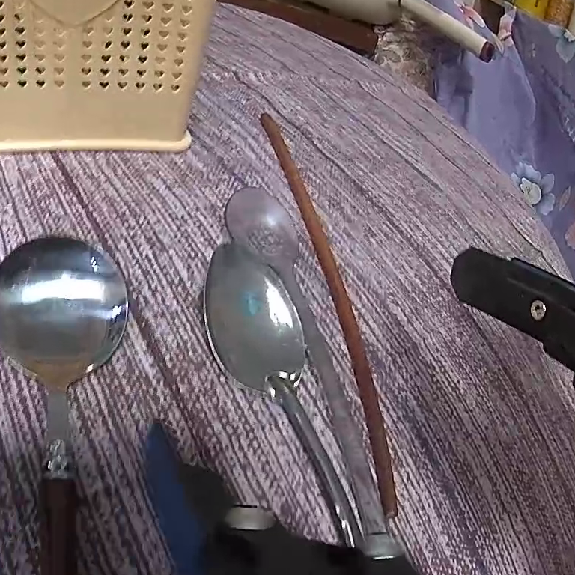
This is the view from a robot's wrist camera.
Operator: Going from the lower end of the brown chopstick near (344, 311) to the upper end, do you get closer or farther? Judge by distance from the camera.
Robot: Farther.
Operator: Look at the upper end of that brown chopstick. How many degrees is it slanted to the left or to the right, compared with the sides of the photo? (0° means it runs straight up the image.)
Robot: 18° left.
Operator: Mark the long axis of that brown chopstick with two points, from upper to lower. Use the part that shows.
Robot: (262, 114) and (390, 518)
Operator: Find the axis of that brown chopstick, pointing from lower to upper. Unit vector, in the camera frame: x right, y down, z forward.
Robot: [-0.21, -0.75, 0.63]
